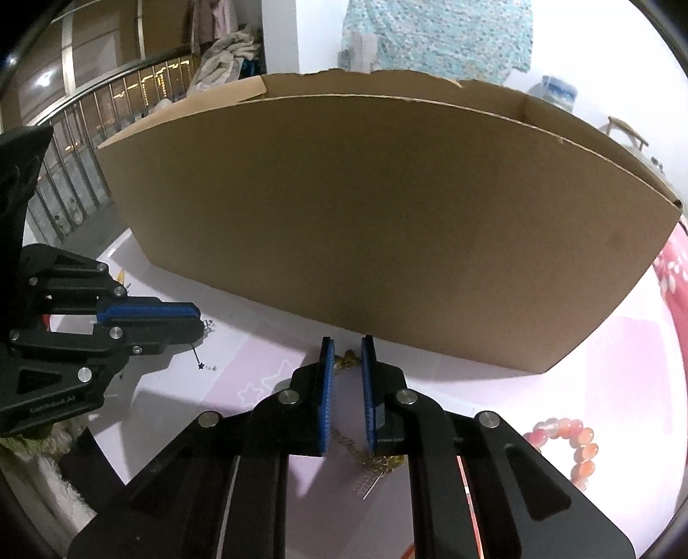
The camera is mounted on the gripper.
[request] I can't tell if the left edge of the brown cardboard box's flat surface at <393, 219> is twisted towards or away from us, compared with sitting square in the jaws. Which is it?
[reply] Away.
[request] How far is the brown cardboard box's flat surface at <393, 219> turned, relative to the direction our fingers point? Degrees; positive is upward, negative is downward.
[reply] -38
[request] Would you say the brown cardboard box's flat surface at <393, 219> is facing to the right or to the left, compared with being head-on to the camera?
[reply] Left.
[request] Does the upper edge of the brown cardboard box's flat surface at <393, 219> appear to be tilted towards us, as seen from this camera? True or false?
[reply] True.
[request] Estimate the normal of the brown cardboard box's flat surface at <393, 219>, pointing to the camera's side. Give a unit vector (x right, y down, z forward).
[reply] (-0.35, 0.75, -0.56)
